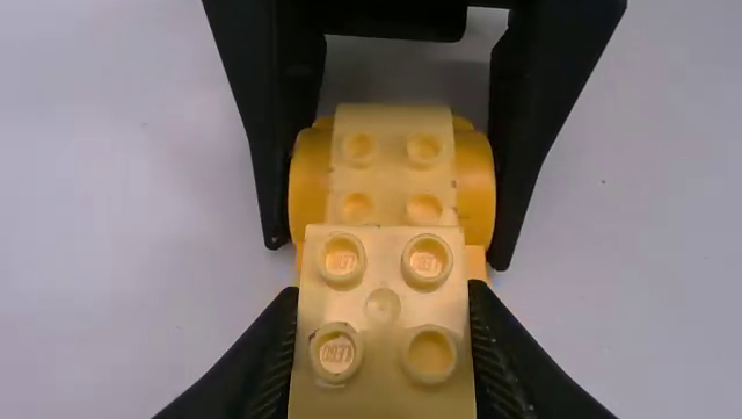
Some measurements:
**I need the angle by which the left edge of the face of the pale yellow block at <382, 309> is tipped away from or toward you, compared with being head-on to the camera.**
Away by 1°

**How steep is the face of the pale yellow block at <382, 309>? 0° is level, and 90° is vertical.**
2°

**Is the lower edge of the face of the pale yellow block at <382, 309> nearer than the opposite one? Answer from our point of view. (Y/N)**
Y

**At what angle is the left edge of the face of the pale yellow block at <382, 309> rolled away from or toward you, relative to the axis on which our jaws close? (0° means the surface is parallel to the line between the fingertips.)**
Away by 1°

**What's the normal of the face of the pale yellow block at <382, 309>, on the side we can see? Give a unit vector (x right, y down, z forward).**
[-0.04, -0.35, -0.94]

